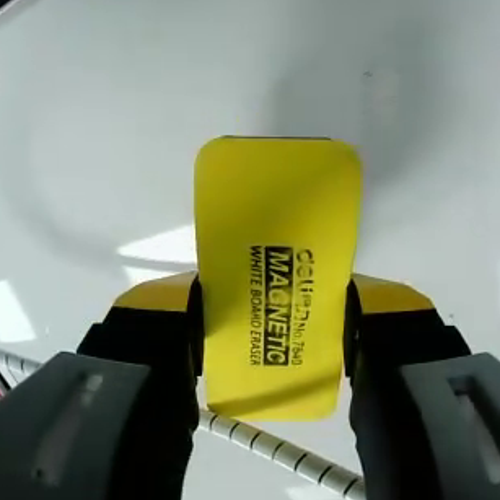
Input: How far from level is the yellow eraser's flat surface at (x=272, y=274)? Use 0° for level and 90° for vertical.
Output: 6 degrees
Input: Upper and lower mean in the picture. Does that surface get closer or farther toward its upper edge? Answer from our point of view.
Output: closer
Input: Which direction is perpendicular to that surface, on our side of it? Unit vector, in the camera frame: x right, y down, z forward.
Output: x=-0.09, y=0.24, z=-0.97
